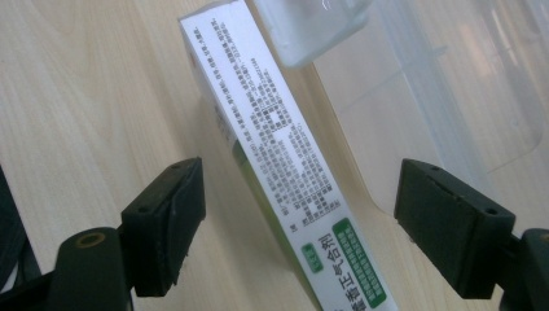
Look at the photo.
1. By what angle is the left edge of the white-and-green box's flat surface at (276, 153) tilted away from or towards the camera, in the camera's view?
10 degrees towards
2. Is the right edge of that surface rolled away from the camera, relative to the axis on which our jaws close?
yes
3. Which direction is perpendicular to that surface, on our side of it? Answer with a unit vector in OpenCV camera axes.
[0.17, -0.08, -0.98]
